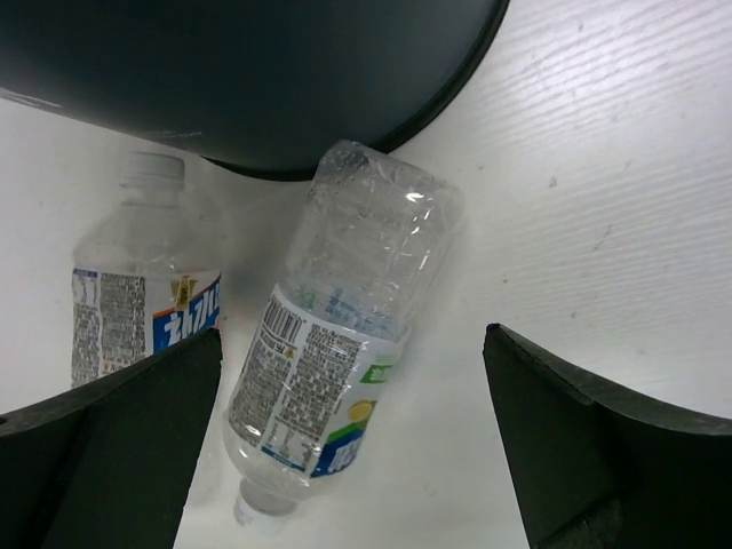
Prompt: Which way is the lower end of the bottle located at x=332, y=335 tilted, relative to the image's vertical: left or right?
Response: left

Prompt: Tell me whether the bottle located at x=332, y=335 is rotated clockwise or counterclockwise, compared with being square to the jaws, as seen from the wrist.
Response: clockwise

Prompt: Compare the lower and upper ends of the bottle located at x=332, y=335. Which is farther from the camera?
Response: the lower end

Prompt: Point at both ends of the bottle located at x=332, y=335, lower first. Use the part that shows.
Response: x=253, y=528 and x=404, y=163

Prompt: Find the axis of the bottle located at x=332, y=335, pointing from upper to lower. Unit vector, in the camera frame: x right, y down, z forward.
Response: [-0.38, 0.91, 0.17]

